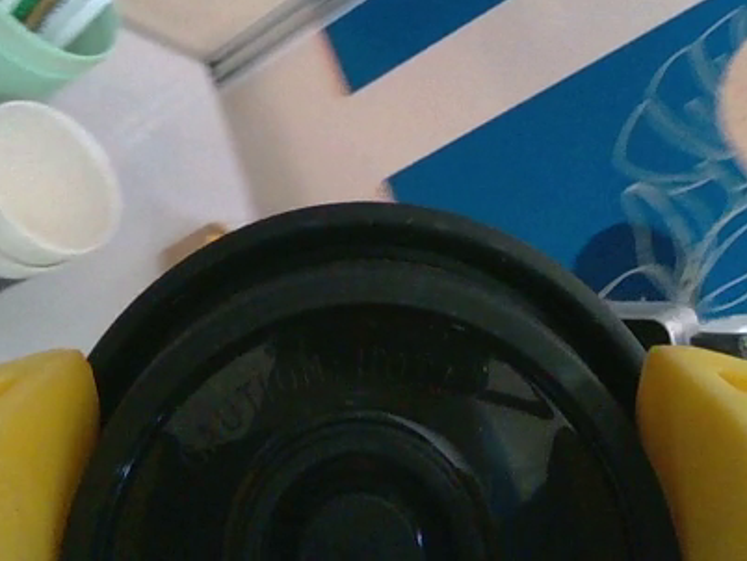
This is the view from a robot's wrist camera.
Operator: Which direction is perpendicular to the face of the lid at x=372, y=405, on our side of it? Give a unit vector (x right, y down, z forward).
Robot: x=0.00, y=-0.03, z=-1.00
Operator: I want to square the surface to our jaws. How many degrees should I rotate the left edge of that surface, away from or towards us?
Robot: 0°
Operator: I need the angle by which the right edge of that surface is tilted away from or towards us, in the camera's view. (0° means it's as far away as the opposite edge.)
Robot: 0°
